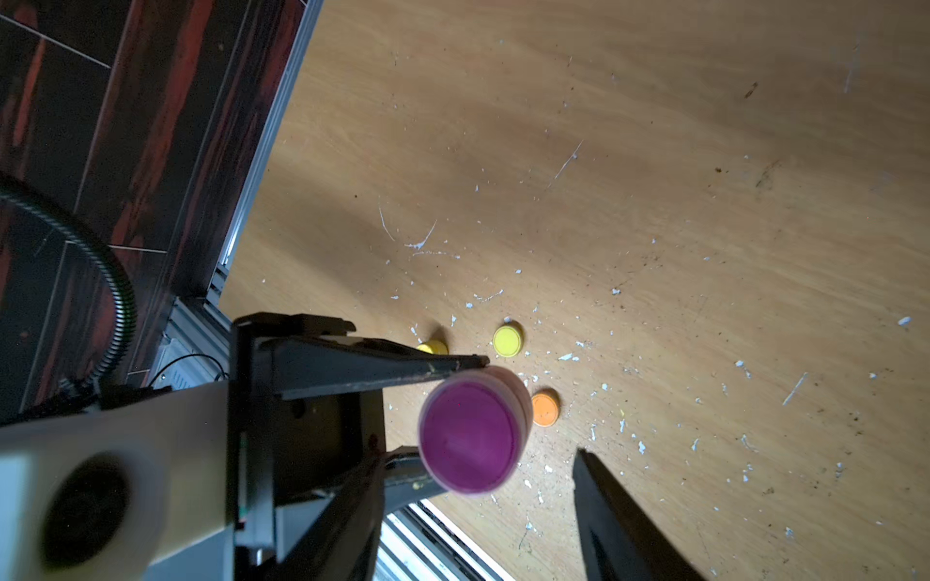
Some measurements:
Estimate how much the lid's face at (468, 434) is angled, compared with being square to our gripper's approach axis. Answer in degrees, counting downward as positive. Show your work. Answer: Normal (right, down, forward): (-0.19, -0.01, -0.98)
Fingers: (0.02, -0.45, 0.89)
Result: -28
